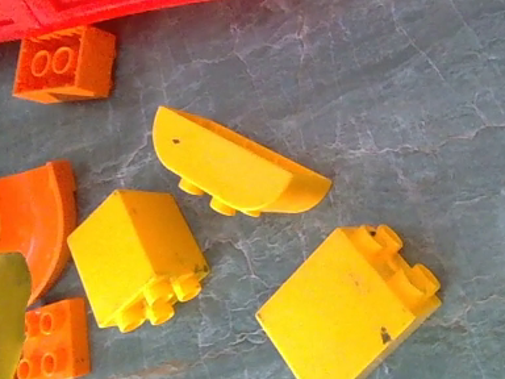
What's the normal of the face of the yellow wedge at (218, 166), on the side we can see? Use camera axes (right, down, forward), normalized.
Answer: [-0.54, -0.07, -0.84]
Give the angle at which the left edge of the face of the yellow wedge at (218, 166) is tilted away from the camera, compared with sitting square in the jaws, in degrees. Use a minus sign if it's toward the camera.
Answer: 28
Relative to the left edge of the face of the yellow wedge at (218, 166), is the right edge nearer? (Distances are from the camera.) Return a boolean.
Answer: True
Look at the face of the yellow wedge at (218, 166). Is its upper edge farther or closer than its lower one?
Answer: Farther
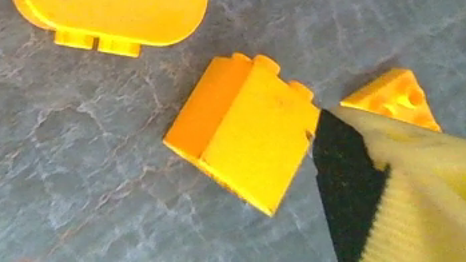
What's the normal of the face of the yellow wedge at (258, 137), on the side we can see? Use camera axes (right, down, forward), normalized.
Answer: [0.47, 0.15, -0.87]
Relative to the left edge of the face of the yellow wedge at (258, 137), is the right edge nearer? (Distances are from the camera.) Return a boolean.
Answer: False
